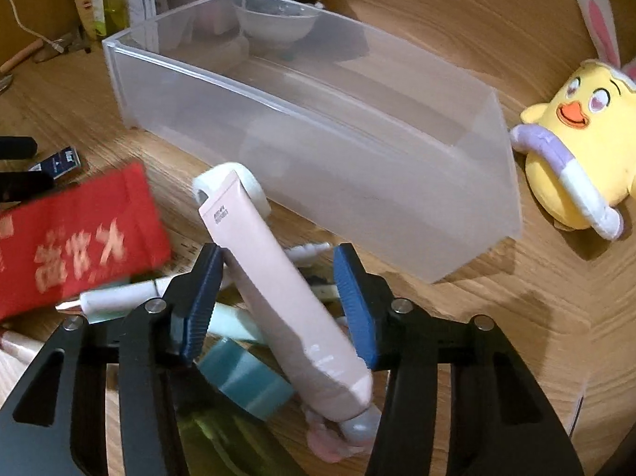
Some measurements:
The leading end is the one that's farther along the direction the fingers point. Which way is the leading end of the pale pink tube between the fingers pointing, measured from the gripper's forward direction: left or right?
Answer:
Left.
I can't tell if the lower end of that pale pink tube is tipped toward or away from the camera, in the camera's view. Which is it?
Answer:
Toward.
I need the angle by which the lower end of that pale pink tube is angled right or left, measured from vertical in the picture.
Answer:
Right by 32 deg.
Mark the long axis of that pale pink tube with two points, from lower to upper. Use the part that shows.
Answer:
(357, 416) and (211, 182)
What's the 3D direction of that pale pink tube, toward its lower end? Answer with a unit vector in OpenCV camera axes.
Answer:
x=0.56, y=0.78, z=-0.29
